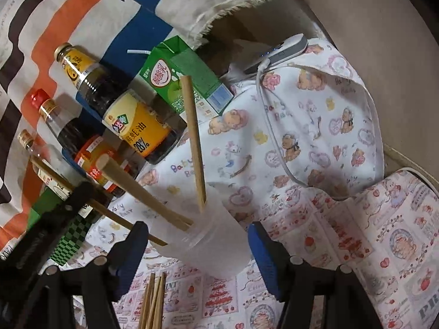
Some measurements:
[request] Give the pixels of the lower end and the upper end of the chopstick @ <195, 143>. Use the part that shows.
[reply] <203, 211> and <186, 75>
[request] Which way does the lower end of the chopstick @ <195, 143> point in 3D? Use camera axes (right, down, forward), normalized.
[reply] (0.05, 0.86, 0.52)
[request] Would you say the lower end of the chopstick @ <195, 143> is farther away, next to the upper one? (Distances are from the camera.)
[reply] yes
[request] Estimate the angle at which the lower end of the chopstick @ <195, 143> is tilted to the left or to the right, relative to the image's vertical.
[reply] right by 7 degrees
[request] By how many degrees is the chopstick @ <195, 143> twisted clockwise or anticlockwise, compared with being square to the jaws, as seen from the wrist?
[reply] anticlockwise by 7 degrees
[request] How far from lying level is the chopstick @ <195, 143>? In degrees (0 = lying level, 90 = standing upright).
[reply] 55 degrees
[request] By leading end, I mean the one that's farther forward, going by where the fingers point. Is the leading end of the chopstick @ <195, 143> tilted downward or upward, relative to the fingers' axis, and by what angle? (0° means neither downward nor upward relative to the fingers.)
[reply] down by 71 degrees
